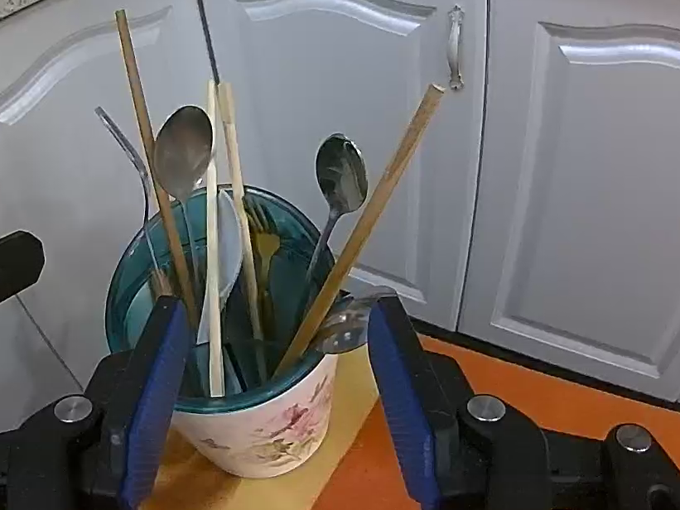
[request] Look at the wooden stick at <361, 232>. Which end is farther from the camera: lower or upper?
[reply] Lower.
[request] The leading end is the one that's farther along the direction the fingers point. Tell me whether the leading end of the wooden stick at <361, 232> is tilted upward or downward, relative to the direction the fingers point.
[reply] Down.
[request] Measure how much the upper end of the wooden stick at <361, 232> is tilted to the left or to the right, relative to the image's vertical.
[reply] Right by 28°.
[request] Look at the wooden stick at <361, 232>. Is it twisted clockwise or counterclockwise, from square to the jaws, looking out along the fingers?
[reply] CW.
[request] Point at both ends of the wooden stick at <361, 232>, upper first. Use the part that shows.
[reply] <437, 85> and <279, 376>
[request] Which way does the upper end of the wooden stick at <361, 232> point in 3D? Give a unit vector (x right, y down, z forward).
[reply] [0.39, -0.73, -0.57]
